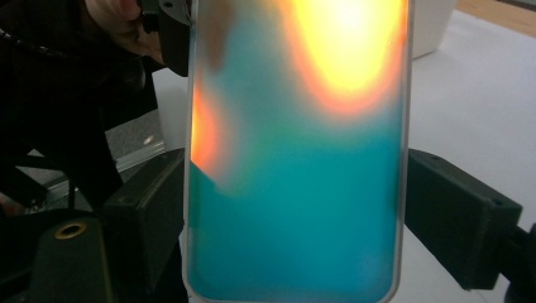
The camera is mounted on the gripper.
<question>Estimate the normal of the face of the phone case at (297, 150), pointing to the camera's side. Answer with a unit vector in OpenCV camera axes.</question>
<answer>[-0.03, -0.04, -1.00]</answer>
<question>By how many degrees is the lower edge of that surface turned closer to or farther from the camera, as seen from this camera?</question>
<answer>2 degrees closer to the camera</answer>
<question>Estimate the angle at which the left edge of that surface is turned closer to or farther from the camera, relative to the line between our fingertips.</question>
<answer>2 degrees farther from the camera</answer>
